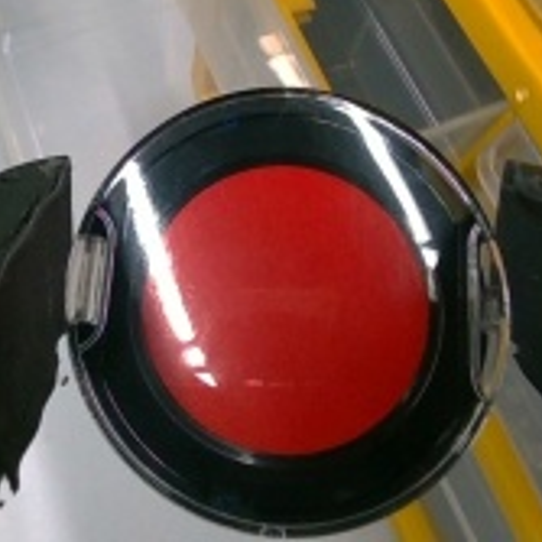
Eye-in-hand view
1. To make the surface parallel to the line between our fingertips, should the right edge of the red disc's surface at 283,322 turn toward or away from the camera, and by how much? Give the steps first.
Normal (right, down, forward): [0.05, -0.10, -0.99]
Line between the fingertips: [1.00, 0.00, 0.09]
Result: Turn it away from the camera by 2 degrees
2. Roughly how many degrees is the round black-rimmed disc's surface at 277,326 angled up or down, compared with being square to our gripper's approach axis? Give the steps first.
Normal (right, down, forward): [0.03, -0.10, -0.99]
Fingers: [-0.08, -0.46, 0.88]
Result: Up by 33 degrees
